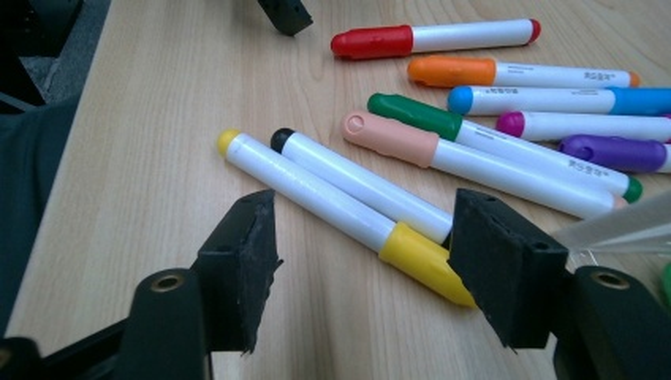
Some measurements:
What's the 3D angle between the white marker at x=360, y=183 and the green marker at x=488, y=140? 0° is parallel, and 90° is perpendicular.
9°
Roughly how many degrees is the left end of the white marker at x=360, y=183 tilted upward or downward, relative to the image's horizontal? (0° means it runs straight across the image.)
Up by 29°
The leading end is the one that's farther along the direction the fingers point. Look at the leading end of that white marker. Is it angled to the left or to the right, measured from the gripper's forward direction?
Left
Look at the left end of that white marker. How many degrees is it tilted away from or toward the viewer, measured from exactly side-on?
Away by 10°
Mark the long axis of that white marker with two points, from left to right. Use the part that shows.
x=272, y=135 and x=451, y=233
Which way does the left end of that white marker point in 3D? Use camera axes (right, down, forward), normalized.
(-0.85, -0.48, 0.21)
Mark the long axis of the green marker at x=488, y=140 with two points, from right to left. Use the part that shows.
x=641, y=194 and x=369, y=98
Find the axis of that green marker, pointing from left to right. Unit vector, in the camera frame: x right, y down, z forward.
(0.92, 0.37, -0.14)
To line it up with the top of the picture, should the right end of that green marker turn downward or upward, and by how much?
Turn it up by 20°
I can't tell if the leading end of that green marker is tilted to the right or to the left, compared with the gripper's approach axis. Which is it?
Left
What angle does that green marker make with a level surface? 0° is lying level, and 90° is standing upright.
0°
